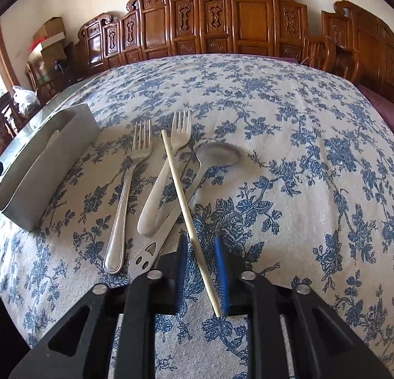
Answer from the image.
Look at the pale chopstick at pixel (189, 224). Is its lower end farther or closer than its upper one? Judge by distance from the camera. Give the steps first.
Ends: lower (220, 316); upper (163, 130)
Axis, upper to lower (right, down, forward): (0.28, 0.77, -0.57)
Result: closer
